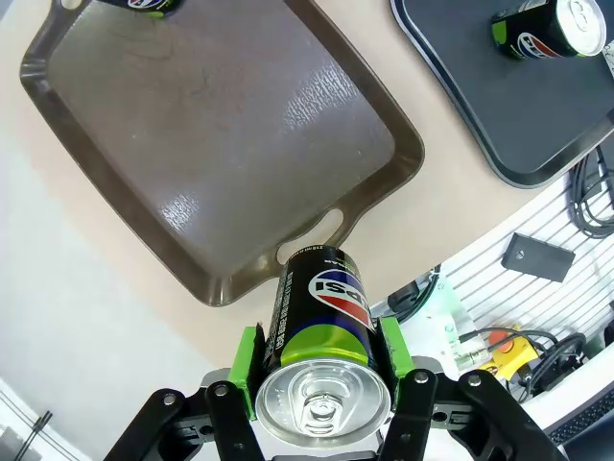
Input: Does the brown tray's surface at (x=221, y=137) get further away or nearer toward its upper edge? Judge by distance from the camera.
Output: nearer
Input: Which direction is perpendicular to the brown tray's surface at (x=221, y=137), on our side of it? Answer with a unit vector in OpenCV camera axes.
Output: (-0.07, 0.40, -0.91)
